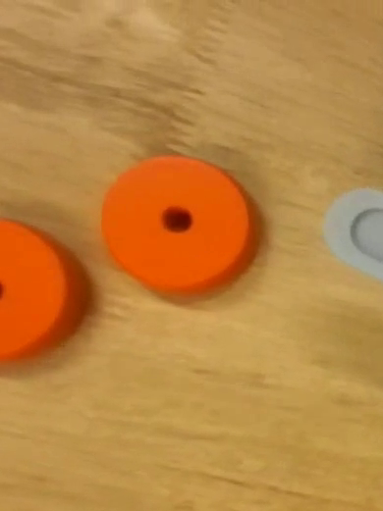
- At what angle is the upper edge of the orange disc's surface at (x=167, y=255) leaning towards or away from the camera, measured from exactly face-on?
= 10° away
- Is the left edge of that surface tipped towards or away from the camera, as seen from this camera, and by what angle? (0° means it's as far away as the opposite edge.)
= 17° away
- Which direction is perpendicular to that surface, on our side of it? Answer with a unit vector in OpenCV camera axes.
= [-0.27, -0.16, -0.95]
